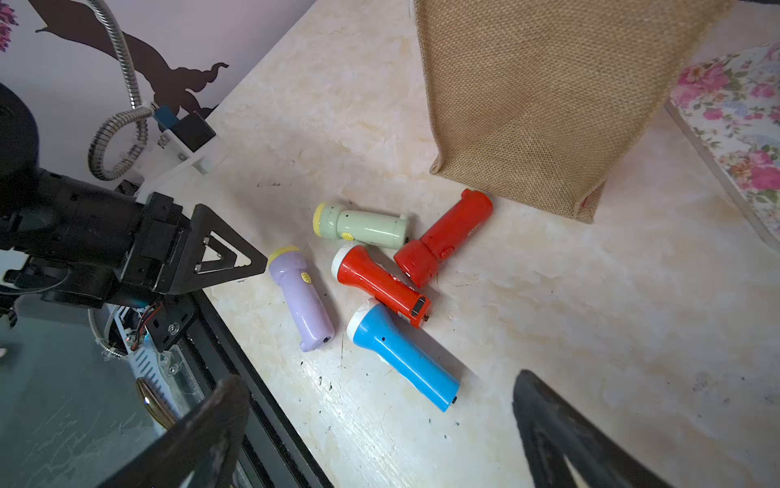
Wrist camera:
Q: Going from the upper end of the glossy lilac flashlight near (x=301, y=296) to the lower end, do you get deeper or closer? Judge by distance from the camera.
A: closer
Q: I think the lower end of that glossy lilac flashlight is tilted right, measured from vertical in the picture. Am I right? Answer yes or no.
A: yes
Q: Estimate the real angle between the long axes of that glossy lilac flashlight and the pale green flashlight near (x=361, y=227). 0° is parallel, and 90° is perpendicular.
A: 42°
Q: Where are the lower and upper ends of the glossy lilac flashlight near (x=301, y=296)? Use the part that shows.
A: (x=323, y=344) and (x=279, y=248)
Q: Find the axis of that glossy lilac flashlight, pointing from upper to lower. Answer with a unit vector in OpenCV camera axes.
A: [0.54, 0.75, -0.37]
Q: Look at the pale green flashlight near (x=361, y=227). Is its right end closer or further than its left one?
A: closer
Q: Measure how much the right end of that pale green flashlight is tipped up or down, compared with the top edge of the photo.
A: 11° down
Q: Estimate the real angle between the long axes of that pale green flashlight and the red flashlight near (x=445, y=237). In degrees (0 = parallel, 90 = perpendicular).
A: 57°
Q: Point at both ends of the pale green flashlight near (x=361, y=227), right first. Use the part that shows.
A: (x=409, y=236) and (x=313, y=218)
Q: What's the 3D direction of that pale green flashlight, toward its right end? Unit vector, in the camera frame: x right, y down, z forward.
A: [0.96, 0.17, -0.24]
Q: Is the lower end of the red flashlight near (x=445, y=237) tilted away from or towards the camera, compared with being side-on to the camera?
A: towards
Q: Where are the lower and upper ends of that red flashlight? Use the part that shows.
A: (x=406, y=275) and (x=486, y=195)
